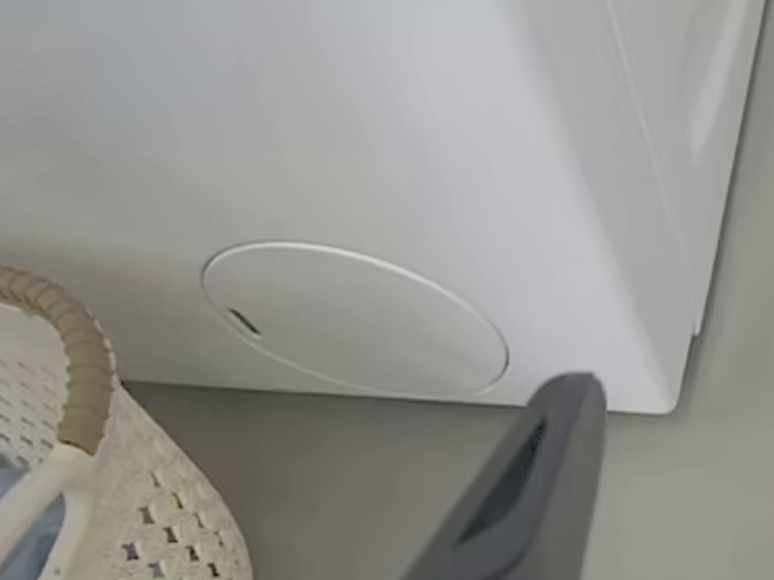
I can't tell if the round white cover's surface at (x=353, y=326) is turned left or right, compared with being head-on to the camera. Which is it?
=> Left.
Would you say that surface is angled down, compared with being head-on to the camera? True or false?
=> True.
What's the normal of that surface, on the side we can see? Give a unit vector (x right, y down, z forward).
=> x=-0.32, y=0.83, z=-0.45
